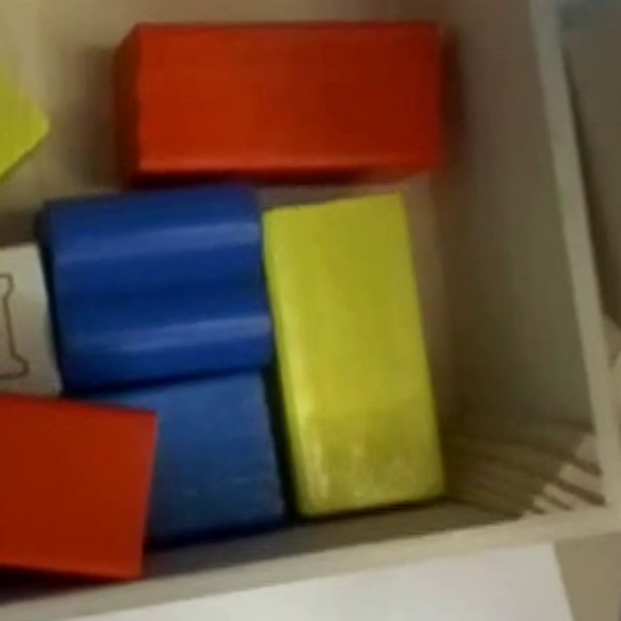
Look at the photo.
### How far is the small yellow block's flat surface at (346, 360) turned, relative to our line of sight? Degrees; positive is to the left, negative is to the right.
-18

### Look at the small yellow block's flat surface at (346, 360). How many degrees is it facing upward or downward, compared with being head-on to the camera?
1 degree up

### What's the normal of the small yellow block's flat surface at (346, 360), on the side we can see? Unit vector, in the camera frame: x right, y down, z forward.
x=0.29, y=-0.06, z=-0.96

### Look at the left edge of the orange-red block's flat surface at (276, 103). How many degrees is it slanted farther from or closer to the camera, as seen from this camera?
15 degrees closer

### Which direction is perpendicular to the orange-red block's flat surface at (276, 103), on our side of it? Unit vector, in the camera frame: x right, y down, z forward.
x=0.27, y=0.03, z=-0.96

